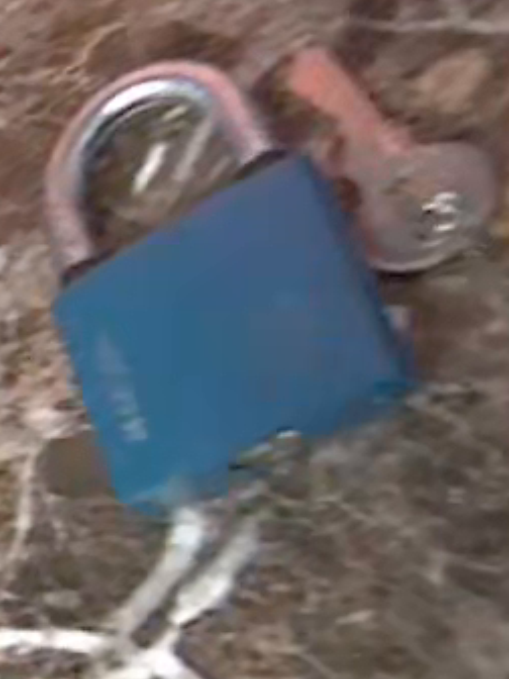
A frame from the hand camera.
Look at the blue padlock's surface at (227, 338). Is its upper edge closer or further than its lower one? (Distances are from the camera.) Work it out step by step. Normal (right, down, forward): [-0.29, -0.28, -0.91]
Result: further
